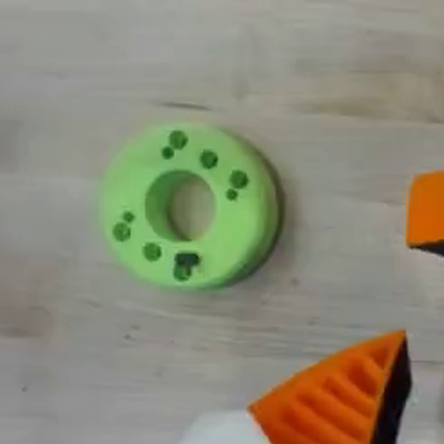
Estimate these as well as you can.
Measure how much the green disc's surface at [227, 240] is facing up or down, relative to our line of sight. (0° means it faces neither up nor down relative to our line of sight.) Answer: Up by 5 deg.
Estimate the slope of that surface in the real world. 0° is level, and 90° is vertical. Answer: 1 deg.
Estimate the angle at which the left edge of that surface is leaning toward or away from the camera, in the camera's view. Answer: Away by 28 deg.
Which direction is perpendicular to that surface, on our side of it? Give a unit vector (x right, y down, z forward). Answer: [-0.47, -0.09, -0.88]
